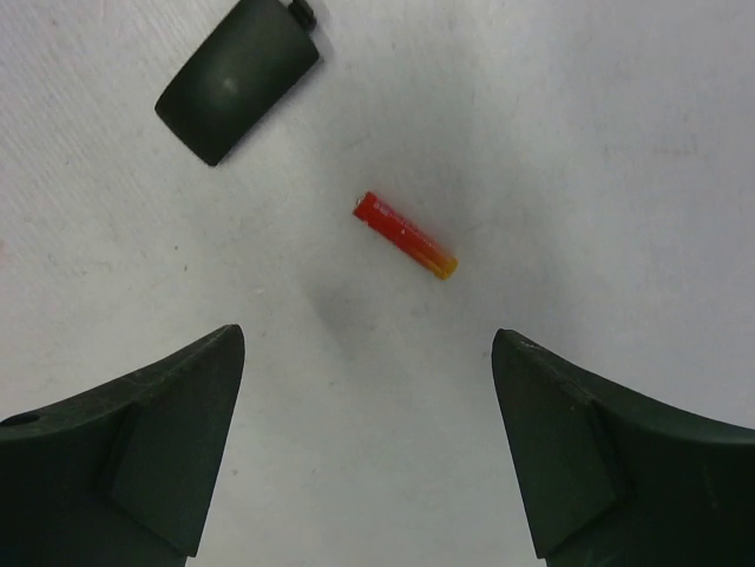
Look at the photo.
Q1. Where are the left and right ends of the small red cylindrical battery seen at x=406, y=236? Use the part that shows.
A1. x=359, y=201 and x=453, y=272

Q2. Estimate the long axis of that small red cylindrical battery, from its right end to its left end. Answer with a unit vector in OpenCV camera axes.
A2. [-0.79, -0.56, -0.24]

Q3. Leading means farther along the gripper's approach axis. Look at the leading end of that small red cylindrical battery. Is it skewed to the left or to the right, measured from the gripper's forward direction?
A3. Left

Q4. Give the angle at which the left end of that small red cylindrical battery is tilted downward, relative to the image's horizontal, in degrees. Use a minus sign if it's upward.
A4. -37

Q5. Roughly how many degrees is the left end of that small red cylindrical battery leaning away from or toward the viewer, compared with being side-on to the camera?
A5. Toward by 13°

